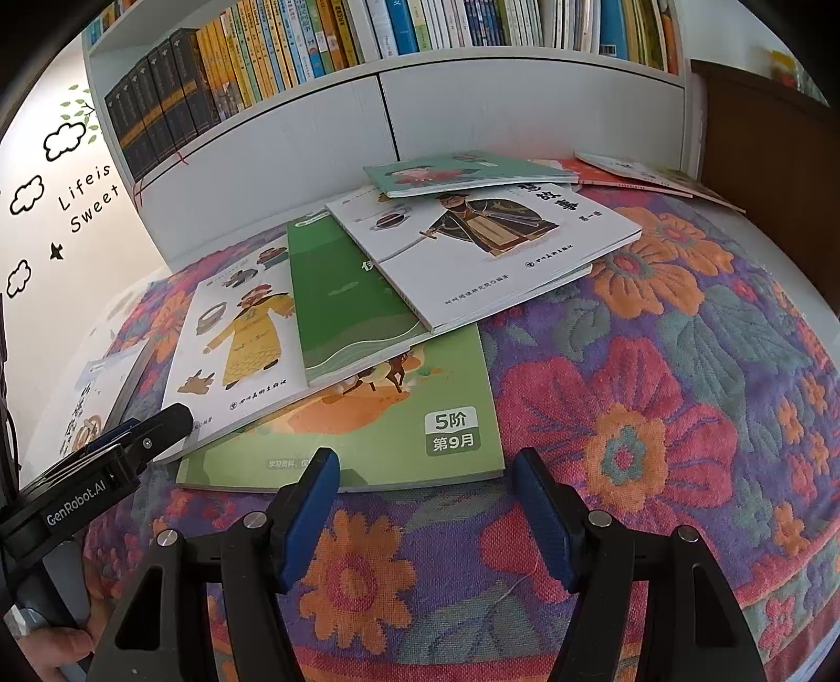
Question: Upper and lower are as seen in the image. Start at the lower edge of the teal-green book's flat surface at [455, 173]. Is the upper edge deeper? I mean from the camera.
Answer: Yes.

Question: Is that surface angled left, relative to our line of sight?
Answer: Yes.

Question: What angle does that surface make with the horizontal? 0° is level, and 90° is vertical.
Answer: 5 deg.

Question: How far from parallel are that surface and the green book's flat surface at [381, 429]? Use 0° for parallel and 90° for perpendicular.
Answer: 6 deg.

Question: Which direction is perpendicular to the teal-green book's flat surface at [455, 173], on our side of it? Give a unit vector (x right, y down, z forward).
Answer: (-0.15, -0.74, -0.65)

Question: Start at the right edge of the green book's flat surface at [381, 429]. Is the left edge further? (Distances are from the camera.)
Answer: Yes.

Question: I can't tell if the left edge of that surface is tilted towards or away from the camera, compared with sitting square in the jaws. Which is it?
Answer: Away from the camera.

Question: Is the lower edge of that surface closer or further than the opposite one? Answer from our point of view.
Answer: Closer.

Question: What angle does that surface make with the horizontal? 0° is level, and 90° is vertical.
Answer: 1 deg.

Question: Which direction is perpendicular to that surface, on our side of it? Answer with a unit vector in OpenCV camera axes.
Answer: (-0.21, -0.68, -0.70)

